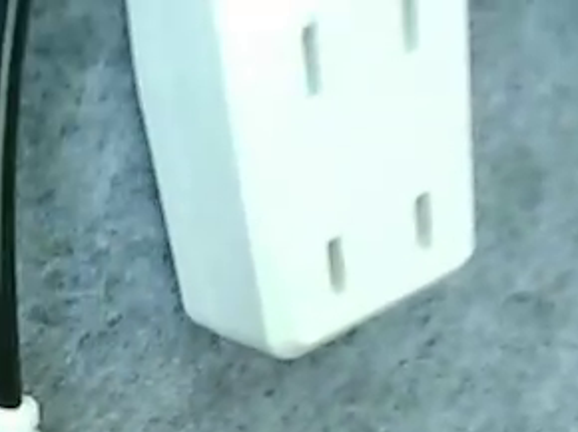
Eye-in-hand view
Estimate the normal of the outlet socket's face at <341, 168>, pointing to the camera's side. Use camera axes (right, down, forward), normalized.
(0.61, 0.16, -0.78)

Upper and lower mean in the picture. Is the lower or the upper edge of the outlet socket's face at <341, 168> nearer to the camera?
Upper

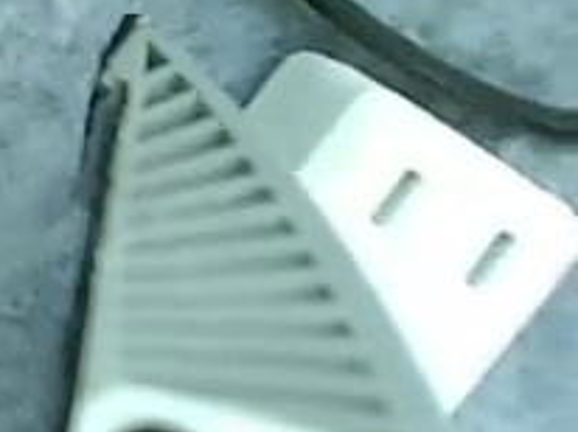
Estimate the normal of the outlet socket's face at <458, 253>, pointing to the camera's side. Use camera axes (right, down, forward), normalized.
(0.39, 0.35, -0.85)

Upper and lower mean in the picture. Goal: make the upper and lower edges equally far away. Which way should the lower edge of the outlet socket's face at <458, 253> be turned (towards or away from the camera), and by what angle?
Turn it towards the camera by 24 deg

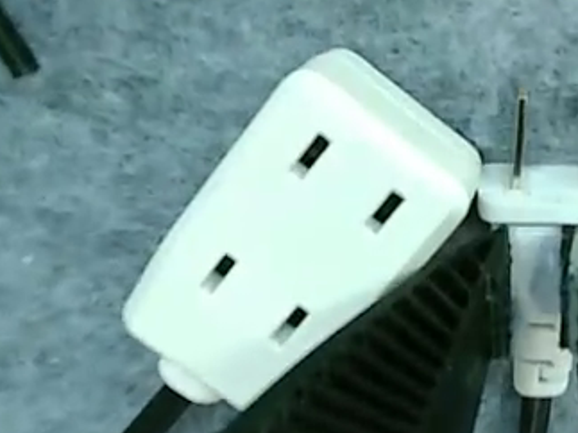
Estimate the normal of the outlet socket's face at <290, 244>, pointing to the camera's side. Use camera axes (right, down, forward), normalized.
(-0.26, 0.36, -0.90)

